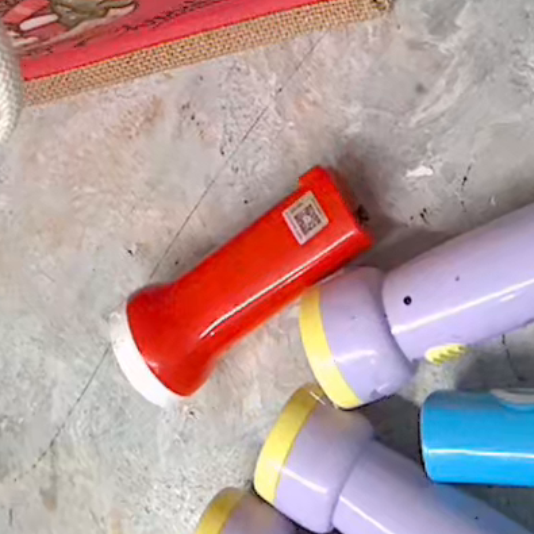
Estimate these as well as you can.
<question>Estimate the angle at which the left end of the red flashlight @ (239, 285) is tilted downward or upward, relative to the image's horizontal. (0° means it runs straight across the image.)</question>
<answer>39° down.</answer>
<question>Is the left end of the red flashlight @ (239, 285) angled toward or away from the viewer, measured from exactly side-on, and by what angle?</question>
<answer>16° away.</answer>
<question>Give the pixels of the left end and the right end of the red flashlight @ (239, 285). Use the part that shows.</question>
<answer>(126, 377) and (349, 196)</answer>
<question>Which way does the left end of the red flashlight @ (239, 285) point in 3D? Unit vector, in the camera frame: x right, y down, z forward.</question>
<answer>[-0.78, 0.58, 0.24]</answer>
